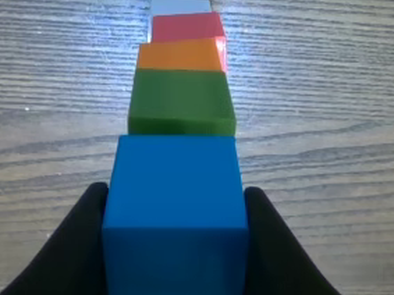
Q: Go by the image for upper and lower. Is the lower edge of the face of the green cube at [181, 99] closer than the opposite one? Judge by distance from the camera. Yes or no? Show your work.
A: Normal (right, down, forward): [0.02, -0.78, -0.63]
Result: yes
